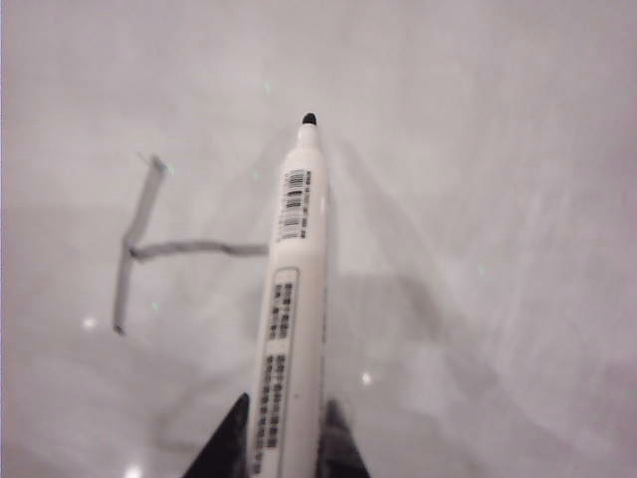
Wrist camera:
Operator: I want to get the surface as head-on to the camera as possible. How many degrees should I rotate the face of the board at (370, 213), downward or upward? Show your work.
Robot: Normal (right, down, forward): [-0.25, 0.31, -0.92]
Result: turn it 15° up
